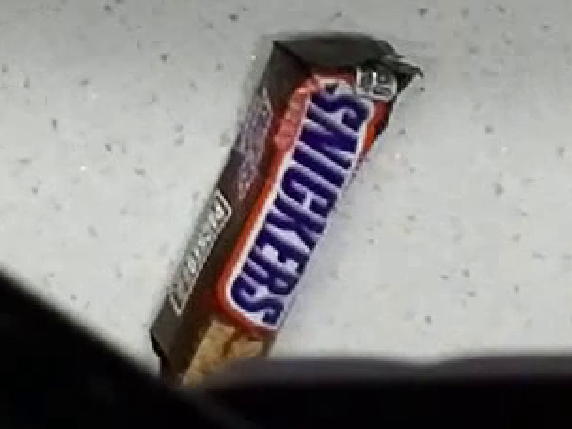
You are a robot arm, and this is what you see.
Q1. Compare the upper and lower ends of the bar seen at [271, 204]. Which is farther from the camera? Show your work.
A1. Ends: upper [358, 28]; lower [181, 385]
Axis, lower to upper (right, down, forward): (0.41, -0.79, -0.45)
Result: Lower

